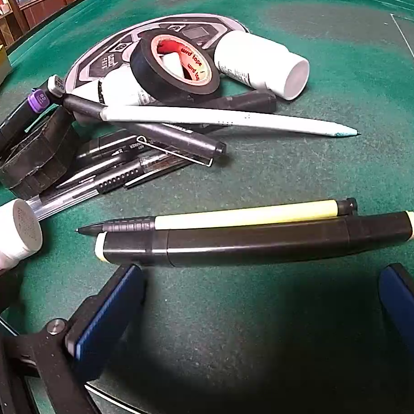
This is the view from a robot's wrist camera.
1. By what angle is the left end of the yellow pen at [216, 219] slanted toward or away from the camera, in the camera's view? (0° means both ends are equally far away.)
10 deg away
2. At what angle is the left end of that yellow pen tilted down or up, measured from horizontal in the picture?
4 deg down
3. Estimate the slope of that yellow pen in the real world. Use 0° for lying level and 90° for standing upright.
0 deg
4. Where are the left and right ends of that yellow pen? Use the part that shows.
[76, 226] and [357, 206]
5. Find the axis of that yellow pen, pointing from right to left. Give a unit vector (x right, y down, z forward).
x=-0.98, y=0.08, z=0.16
